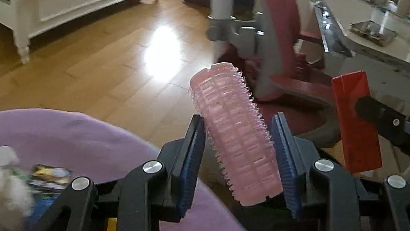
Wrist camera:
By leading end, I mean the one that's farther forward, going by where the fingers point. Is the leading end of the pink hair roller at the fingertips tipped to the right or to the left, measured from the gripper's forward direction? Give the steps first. Ends: upper [208, 66]; lower [266, 200]
Axis, lower to upper (right, down, forward): x=-0.31, y=-0.85, z=0.42
Fingers: x=0.12, y=-0.46, z=0.88
Result: left
